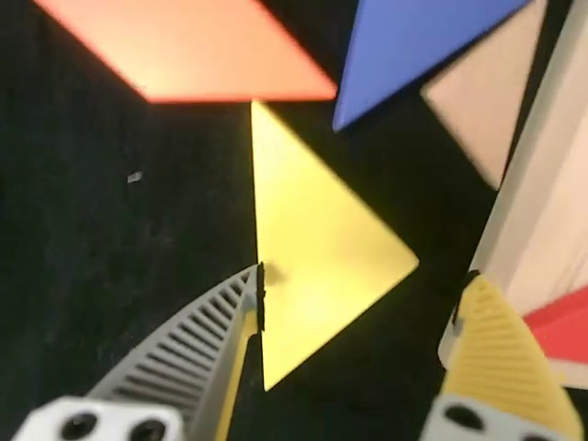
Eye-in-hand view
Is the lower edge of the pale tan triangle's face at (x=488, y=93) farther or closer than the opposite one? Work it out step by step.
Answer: Normal (right, down, forward): x=0.04, y=0.40, z=-0.92
Result: Farther
